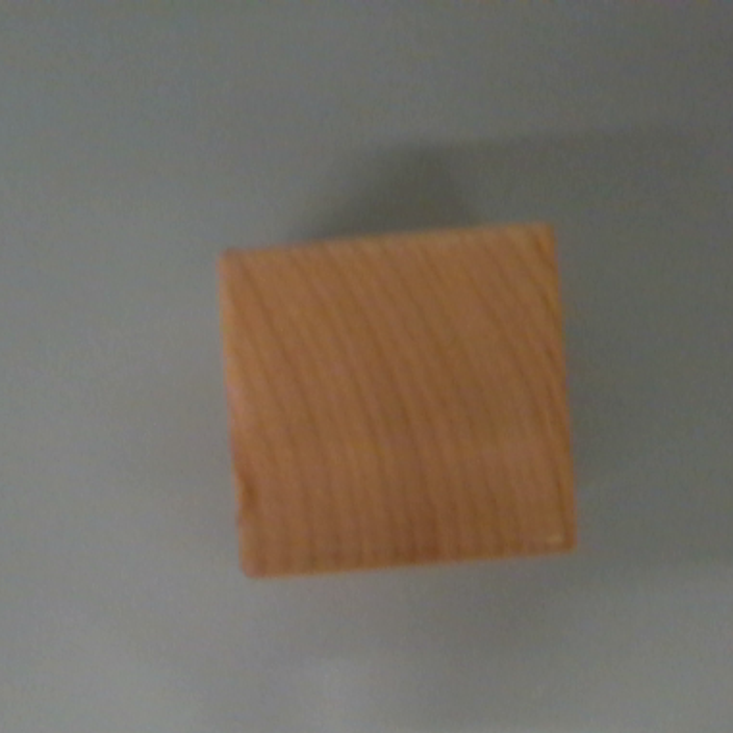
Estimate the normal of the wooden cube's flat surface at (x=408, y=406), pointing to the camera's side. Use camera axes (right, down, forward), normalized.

x=0.04, y=-0.05, z=-1.00

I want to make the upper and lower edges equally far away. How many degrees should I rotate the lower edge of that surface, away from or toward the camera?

turn it 1 degree away from the camera

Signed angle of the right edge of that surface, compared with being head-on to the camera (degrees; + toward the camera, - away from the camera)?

-4

